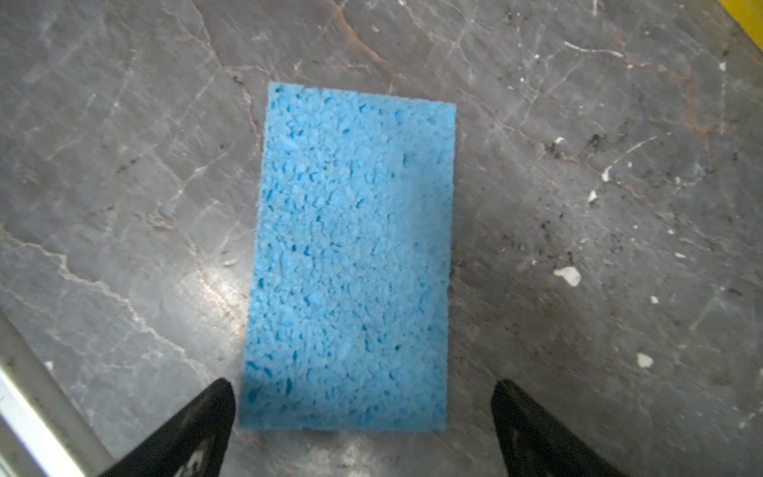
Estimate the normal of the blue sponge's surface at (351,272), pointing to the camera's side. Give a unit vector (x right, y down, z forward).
x=0.15, y=-0.09, z=-0.99
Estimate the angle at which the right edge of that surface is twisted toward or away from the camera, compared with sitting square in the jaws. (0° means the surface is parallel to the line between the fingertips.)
away by 4°
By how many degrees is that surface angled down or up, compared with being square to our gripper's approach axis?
up by 32°
